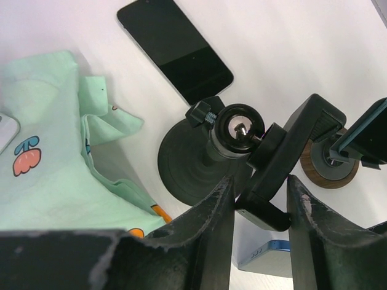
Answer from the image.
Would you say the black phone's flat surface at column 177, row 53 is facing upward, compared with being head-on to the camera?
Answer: Yes
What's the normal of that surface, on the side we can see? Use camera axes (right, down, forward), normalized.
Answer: x=0.06, y=-0.14, z=-0.99
